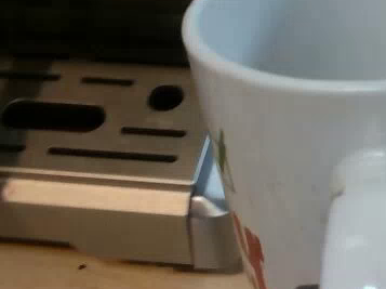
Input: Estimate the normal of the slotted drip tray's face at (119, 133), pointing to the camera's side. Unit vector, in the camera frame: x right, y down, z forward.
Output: x=-0.22, y=-0.60, z=-0.77
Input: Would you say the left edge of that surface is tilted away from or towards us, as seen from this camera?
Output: Away from us
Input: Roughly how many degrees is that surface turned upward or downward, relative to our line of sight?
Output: Upward by 40 degrees
